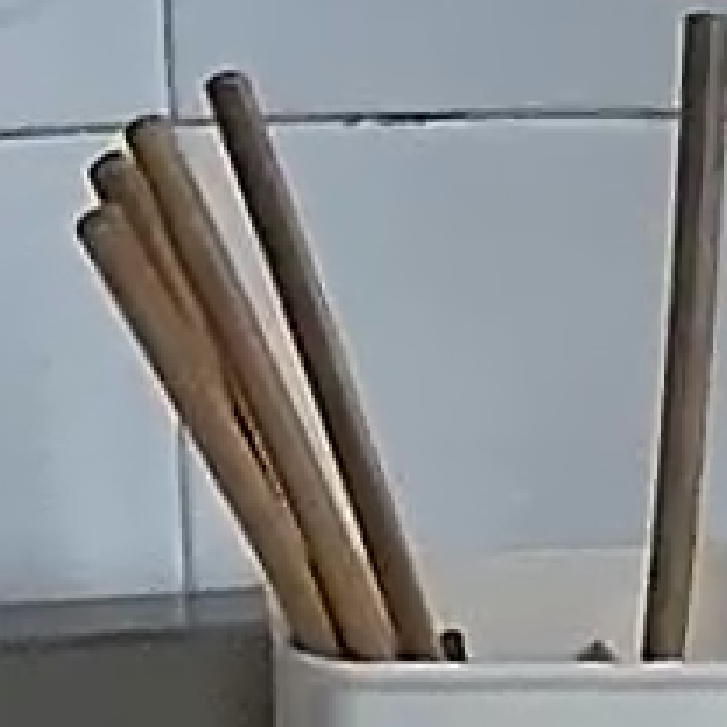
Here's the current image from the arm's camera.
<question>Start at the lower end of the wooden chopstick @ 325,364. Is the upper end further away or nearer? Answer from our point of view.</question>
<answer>nearer</answer>
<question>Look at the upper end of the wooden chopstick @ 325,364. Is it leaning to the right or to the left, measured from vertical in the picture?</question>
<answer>left</answer>
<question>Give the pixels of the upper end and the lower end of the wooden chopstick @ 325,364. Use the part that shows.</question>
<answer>222,69 and 424,661</answer>
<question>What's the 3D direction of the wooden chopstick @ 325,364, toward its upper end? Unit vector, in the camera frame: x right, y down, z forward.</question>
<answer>x=-0.31, y=-0.93, z=-0.20</answer>
